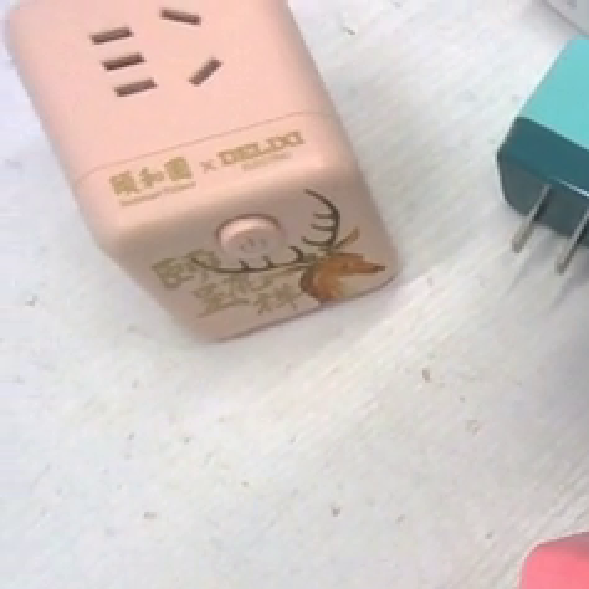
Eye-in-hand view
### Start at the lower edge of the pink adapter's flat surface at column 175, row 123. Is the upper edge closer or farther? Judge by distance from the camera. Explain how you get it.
Normal (right, down, forward): [-0.25, -0.42, -0.87]
Result: Farther.

